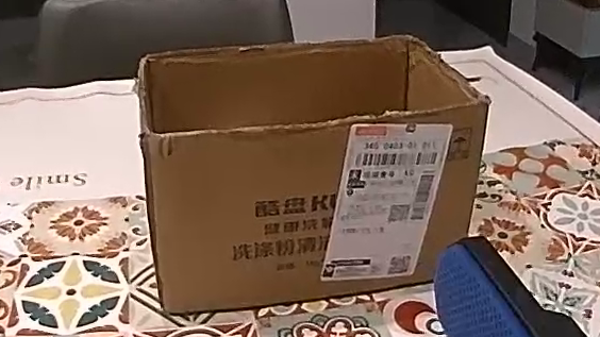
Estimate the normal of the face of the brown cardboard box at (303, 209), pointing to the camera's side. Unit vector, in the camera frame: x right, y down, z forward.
(0.22, 0.50, -0.84)
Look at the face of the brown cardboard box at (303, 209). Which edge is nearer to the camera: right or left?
Left.
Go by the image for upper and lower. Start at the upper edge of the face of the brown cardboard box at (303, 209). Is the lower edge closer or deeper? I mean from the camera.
Deeper.
